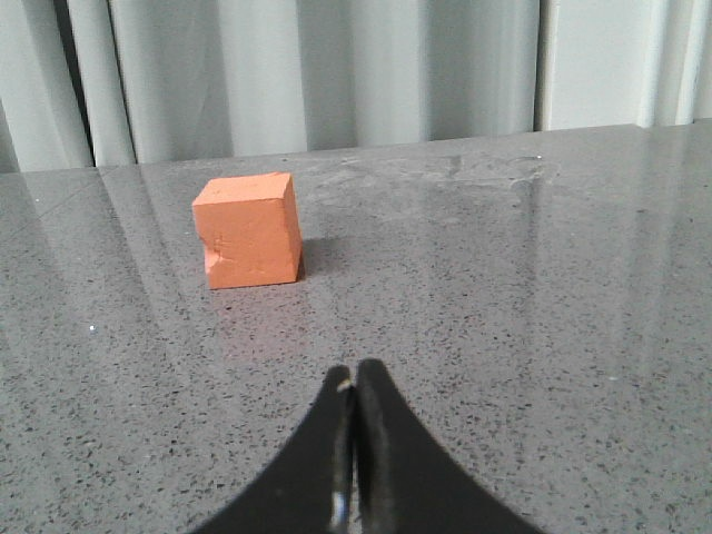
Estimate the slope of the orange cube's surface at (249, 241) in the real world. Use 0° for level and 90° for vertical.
89°
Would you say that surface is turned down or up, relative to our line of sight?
down
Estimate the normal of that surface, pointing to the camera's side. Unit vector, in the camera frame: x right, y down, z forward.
[0.04, 0.44, -0.90]
